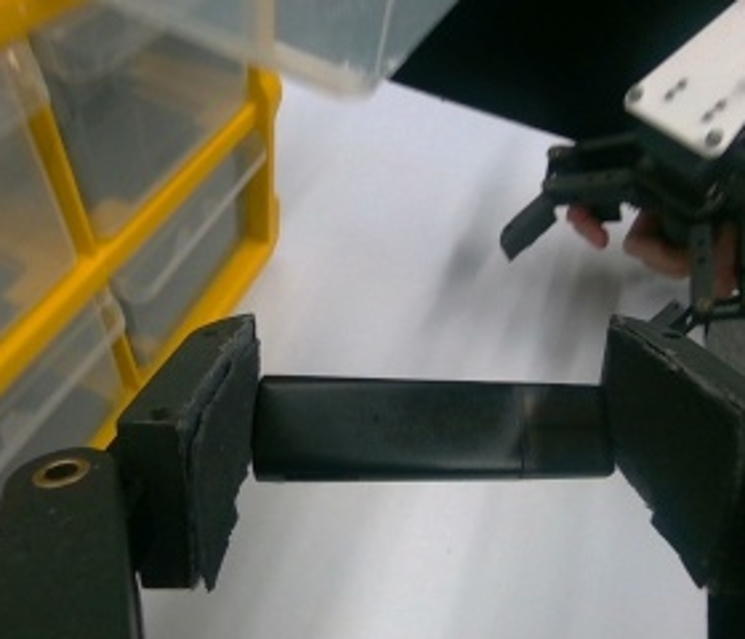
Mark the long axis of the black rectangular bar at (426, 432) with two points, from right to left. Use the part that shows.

(608, 433) and (253, 430)

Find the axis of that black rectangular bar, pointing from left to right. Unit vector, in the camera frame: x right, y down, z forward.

[1.00, 0.01, 0.01]

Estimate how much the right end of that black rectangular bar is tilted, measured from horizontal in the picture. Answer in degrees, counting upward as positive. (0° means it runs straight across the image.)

0

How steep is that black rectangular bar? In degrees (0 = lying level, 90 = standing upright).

7°

